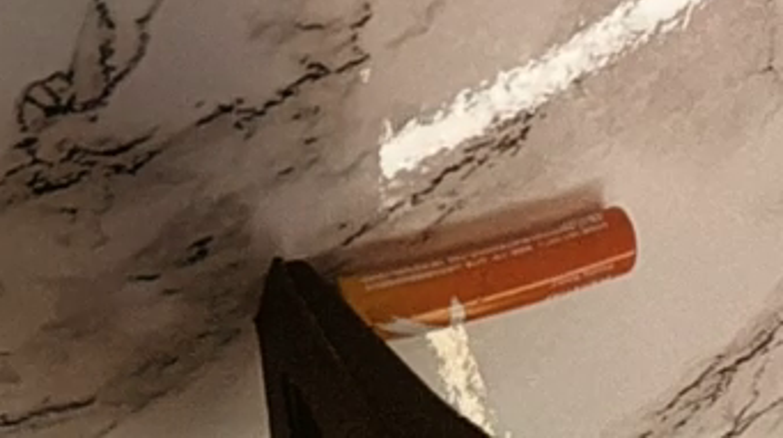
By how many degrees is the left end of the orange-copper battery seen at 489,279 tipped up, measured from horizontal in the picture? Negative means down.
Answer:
-16
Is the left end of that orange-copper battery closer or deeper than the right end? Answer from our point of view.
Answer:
Closer
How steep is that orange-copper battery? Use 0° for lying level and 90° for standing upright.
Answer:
1 degree
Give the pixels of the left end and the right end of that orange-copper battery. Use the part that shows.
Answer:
342,314 and 634,232
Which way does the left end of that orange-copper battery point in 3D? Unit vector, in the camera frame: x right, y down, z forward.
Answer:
x=-0.97, y=0.20, z=-0.17
